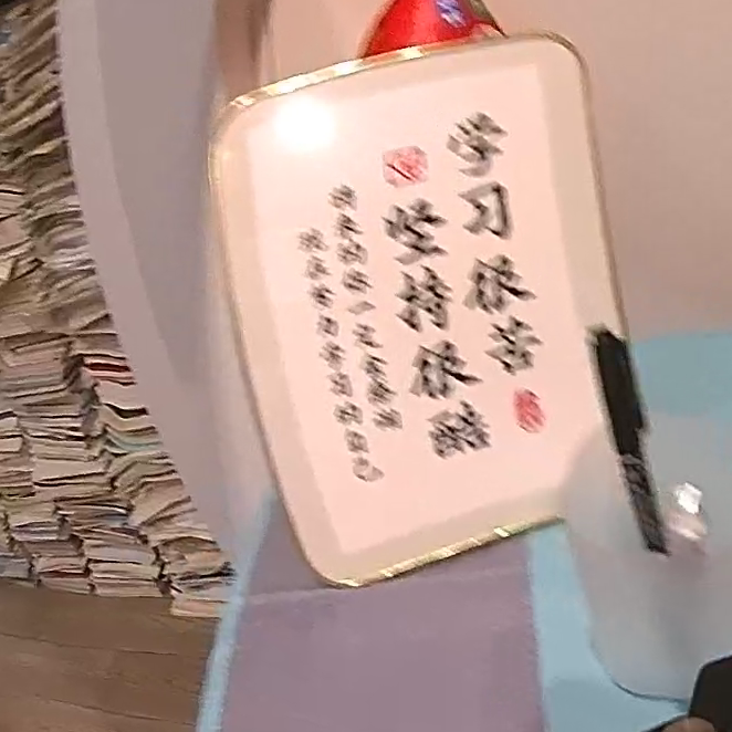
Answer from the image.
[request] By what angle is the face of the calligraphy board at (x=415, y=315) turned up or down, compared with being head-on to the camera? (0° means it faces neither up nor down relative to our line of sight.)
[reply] down by 1 degree
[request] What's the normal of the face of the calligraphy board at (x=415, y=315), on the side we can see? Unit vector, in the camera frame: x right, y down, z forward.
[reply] x=-0.10, y=0.08, z=-0.99
